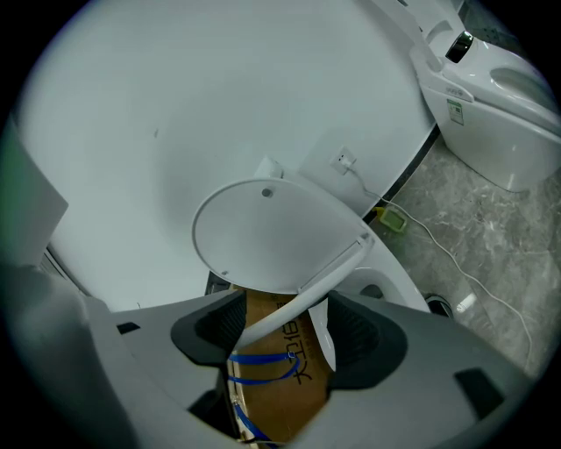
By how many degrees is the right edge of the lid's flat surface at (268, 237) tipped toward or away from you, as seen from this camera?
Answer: 3 degrees away.
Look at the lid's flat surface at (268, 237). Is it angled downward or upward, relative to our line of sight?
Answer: Down.
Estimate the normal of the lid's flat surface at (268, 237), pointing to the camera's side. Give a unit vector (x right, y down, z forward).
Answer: [0.11, 0.61, -0.78]
